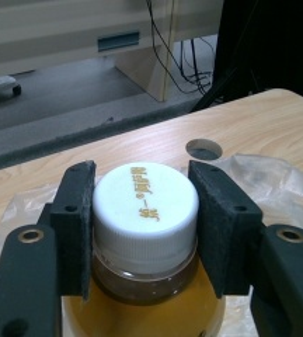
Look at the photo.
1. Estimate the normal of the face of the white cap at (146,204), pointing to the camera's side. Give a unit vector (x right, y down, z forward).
[0.07, -0.82, -0.57]
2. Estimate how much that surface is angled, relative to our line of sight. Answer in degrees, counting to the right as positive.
6
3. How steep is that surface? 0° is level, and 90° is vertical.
6 degrees
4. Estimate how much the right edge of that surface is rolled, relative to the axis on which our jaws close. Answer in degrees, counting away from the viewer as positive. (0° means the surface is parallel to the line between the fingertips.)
0
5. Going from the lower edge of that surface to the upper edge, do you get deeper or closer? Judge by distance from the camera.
Deeper
